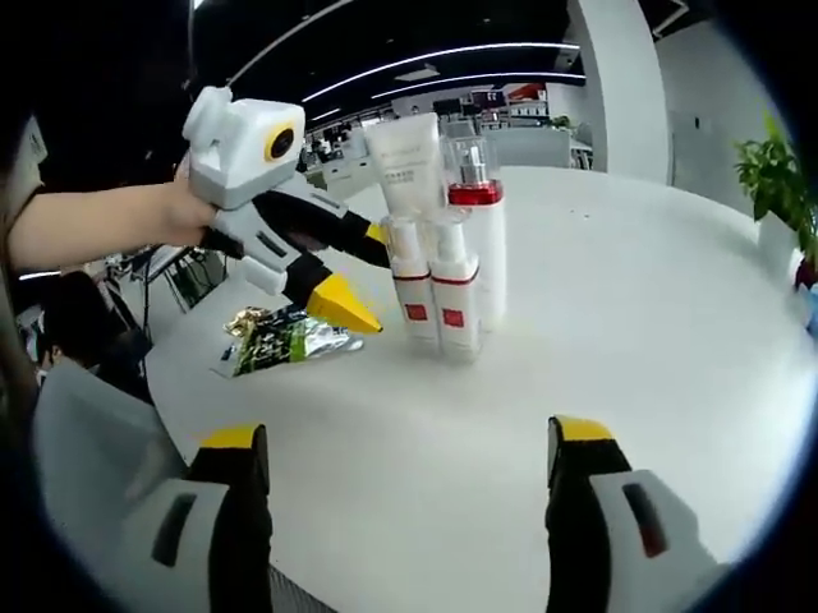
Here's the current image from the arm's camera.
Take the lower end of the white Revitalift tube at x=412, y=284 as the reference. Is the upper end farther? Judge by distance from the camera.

nope

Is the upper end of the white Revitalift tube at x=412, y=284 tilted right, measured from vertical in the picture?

nope

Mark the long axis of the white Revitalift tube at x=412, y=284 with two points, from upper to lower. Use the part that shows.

x=395, y=214 and x=429, y=354

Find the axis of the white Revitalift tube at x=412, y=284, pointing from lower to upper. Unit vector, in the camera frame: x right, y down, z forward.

(-0.22, -0.85, -0.49)

